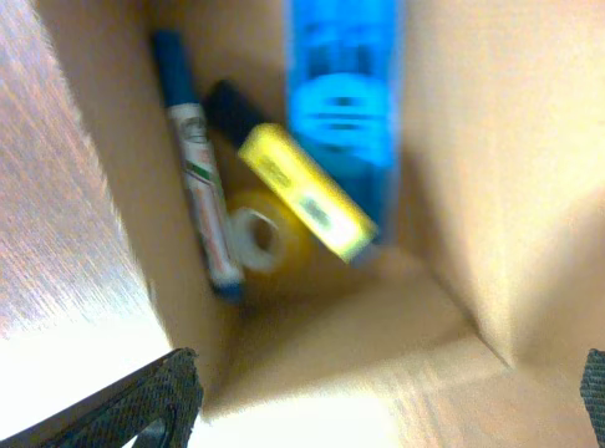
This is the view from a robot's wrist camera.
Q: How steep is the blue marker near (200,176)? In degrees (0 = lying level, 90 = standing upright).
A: 14°
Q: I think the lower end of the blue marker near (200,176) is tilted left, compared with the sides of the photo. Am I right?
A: No
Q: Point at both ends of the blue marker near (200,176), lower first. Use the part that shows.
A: (232,305) and (165,31)
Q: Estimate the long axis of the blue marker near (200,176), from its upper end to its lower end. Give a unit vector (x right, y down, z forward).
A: (0.22, 0.98, 0.02)
